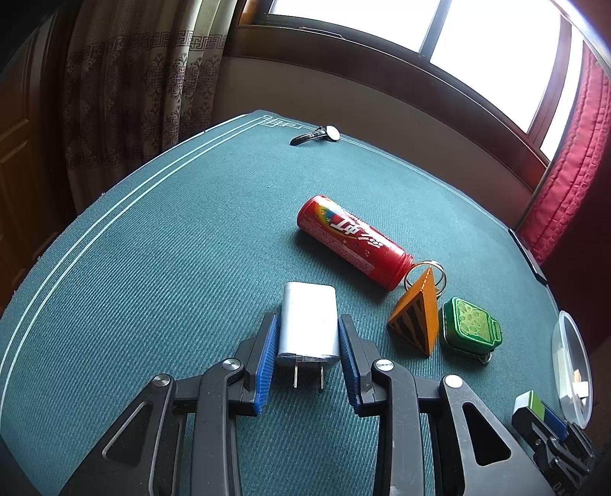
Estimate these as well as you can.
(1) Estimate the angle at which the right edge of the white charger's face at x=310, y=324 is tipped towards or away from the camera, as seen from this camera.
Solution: away from the camera by 8 degrees
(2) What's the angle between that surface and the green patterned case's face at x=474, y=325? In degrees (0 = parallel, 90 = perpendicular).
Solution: 7 degrees
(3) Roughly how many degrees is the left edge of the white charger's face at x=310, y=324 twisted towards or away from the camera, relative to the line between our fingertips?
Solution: towards the camera by 5 degrees
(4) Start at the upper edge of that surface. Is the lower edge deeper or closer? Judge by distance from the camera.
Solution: closer
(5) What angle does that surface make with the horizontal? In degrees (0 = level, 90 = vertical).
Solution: 10 degrees
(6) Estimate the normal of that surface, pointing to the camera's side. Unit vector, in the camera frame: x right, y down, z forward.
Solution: x=0.10, y=-0.75, z=-0.66
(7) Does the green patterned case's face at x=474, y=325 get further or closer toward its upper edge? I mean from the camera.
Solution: further
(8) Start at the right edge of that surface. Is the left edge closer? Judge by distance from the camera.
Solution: yes
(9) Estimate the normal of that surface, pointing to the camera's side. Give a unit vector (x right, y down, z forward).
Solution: x=0.21, y=-0.71, z=-0.67
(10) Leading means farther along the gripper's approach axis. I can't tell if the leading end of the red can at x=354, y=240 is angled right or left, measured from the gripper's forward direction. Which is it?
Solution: left
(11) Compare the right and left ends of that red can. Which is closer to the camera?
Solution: the right end
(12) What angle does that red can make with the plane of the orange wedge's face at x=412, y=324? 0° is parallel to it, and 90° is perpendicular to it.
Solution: 1 degree
